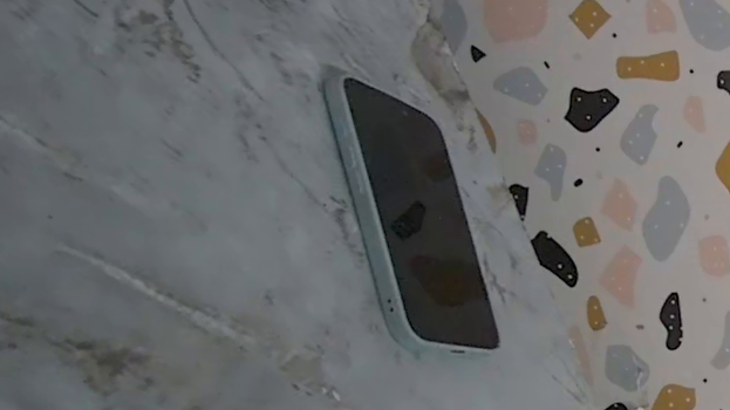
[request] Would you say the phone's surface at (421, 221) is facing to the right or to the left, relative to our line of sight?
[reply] Right
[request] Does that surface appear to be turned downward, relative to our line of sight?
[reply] No
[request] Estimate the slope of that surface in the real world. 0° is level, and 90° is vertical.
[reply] 1°
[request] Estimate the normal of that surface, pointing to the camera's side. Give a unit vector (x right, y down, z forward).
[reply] [0.72, -0.40, -0.57]
